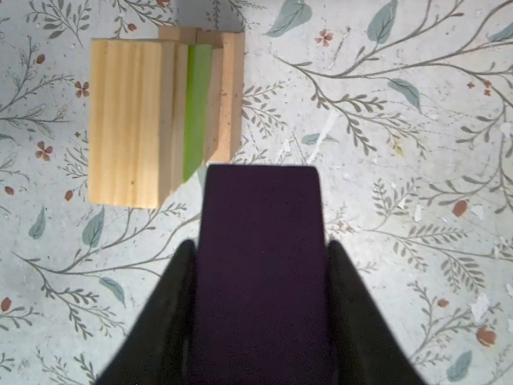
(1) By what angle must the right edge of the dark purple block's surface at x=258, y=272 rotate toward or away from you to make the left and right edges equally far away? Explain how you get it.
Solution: Normal (right, down, forward): [0.00, -0.28, -0.96]
Result: 0°.
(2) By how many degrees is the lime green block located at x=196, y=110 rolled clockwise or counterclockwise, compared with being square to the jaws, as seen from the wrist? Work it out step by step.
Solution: Ends: upper x=201, y=43; lower x=192, y=181
Axis, lower to upper (right, down, forward): [0.07, -0.92, -0.38]
Fingers: [0.00, -0.72, 0.69]
Result: Clockwise by 5°.
